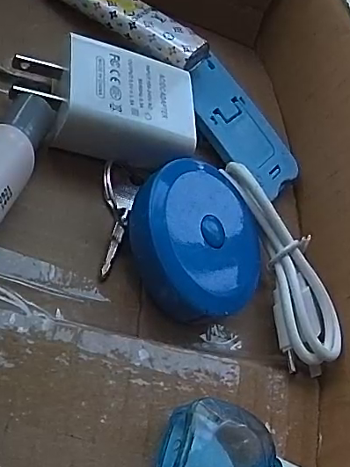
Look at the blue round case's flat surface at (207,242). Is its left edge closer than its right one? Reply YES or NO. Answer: YES
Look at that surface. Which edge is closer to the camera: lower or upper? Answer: Lower.
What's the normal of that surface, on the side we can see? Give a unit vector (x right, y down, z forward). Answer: [0.60, -0.37, -0.71]
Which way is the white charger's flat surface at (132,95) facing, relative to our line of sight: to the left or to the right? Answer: Right.
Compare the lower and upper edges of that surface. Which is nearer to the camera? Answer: Lower.
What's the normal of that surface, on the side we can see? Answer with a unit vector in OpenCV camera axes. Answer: [0.52, -0.32, -0.79]
